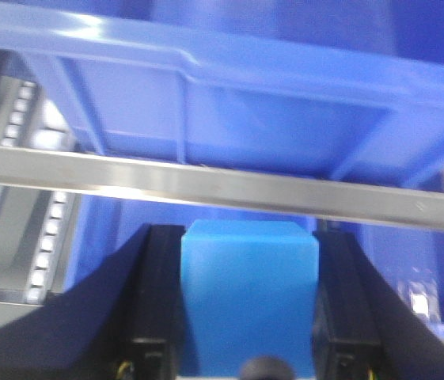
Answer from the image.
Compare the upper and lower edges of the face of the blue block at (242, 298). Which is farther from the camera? Lower
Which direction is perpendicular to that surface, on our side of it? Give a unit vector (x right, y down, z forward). (0.03, 0.13, -0.99)
